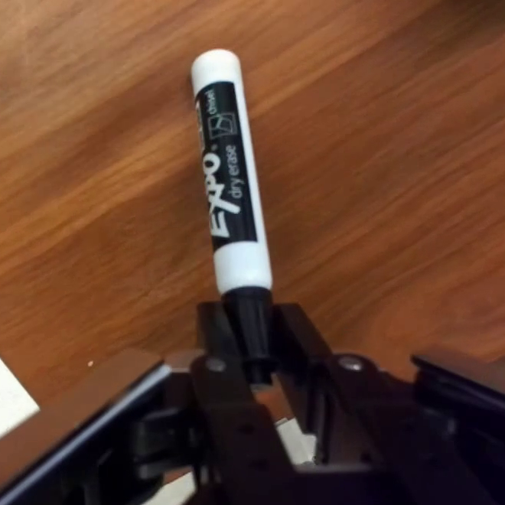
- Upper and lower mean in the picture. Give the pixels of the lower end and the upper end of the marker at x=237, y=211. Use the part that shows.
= x=260, y=363 and x=214, y=49
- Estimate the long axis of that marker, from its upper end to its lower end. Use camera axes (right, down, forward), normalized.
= [0.14, 0.93, -0.33]
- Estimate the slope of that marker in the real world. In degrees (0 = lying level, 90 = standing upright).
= 37 deg.
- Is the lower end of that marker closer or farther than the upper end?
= Closer.
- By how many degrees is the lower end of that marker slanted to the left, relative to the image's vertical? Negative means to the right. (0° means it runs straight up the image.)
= -8
